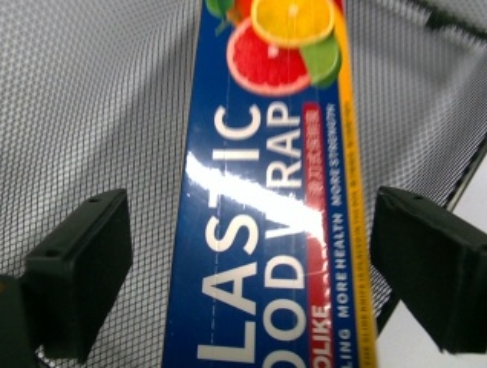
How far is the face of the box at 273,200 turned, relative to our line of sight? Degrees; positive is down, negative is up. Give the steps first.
Normal (right, down, forward): x=-0.02, y=-0.34, z=-0.94
Result: -17

